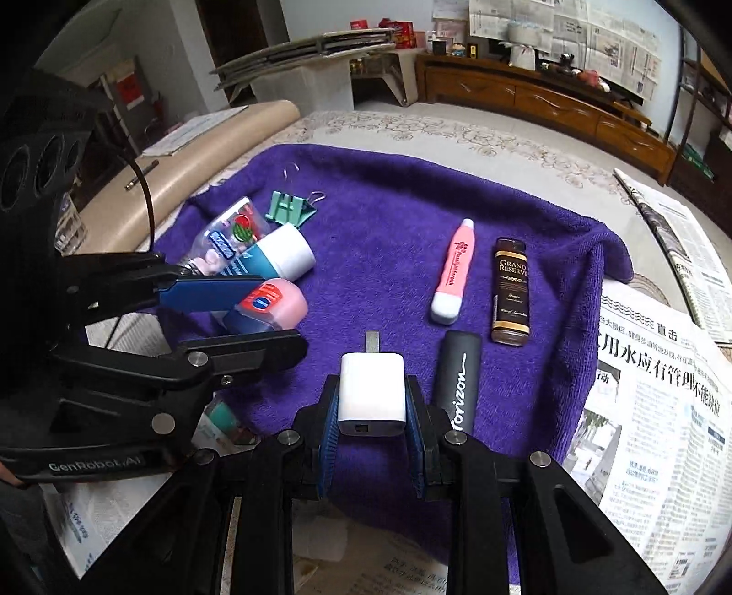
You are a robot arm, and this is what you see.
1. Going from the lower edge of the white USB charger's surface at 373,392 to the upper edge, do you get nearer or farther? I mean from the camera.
Farther
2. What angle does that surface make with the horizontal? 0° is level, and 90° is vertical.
6°
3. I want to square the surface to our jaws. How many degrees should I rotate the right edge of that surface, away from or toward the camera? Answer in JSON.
{"turn": "away", "degrees": 2}
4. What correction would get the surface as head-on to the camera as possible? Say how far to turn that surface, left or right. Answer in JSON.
{"turn": "right", "degrees": 1}
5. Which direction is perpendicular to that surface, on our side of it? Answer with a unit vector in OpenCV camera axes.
x=-0.04, y=-0.65, z=-0.76
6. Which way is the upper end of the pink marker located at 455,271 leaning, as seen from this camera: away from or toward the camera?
Away
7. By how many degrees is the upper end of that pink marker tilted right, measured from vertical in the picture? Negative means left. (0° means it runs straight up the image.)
15
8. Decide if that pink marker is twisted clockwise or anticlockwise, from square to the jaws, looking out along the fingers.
Clockwise
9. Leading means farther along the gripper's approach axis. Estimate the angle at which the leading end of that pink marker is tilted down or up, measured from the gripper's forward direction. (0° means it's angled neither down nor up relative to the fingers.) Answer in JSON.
{"direction": "up", "degrees": 45}
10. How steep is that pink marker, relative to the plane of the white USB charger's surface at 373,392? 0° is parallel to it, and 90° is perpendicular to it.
6°
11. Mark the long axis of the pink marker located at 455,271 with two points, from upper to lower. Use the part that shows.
468,218 and 440,323
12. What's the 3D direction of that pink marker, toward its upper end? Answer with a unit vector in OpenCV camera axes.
x=0.38, y=-0.78, z=0.50
